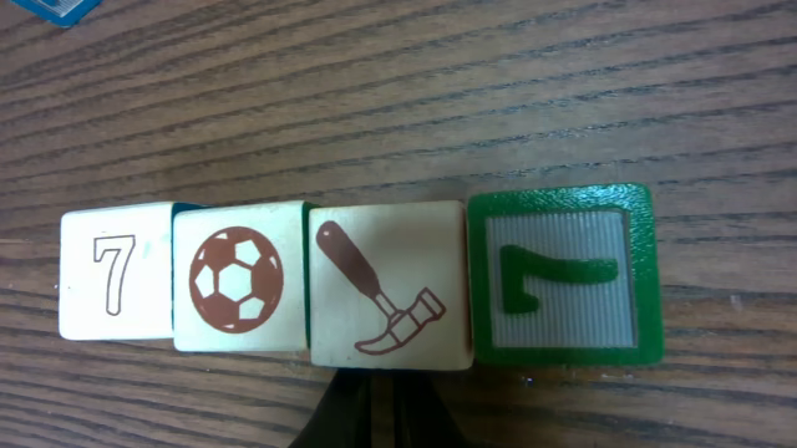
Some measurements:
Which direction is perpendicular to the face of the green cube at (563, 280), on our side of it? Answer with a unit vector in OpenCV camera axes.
[-0.22, -0.05, -0.97]

